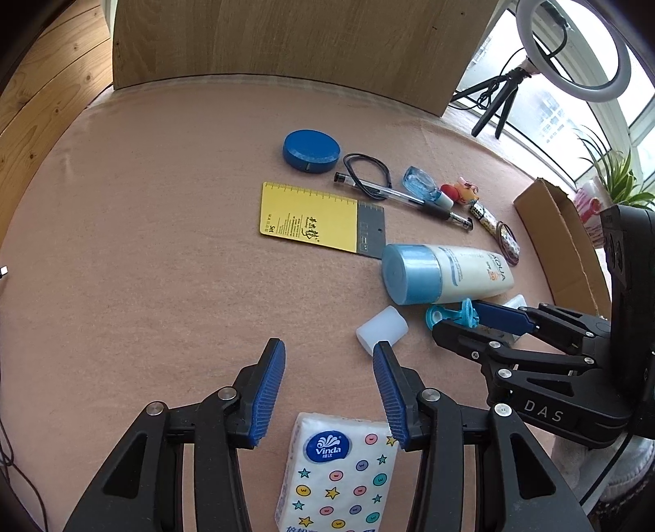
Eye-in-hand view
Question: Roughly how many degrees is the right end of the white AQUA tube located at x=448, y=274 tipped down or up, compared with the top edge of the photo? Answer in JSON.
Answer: {"direction": "down", "degrees": 2}

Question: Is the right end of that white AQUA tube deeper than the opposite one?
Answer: yes

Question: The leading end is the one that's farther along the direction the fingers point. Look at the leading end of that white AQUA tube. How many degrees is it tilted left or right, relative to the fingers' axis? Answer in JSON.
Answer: {"direction": "right", "degrees": 75}

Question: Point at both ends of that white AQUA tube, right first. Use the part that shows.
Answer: x=514, y=277 and x=381, y=273

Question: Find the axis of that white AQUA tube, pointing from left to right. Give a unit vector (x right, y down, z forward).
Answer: x=0.96, y=0.03, z=0.28

